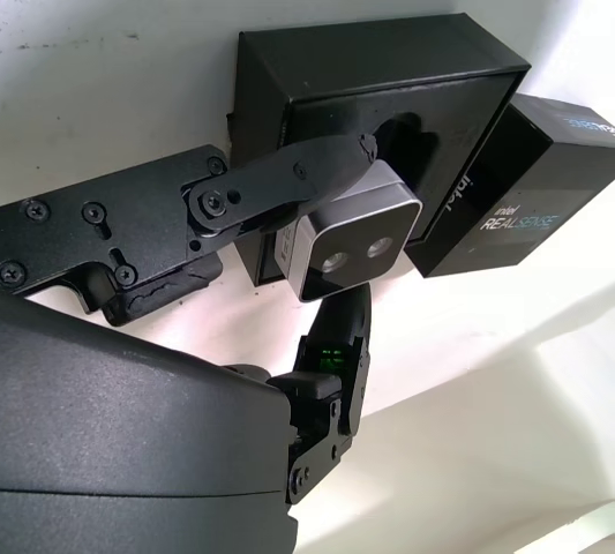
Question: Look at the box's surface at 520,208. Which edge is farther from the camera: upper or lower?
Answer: lower

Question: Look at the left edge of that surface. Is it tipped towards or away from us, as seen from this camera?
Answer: towards

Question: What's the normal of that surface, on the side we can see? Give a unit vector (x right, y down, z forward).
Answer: x=0.42, y=0.77, z=-0.48

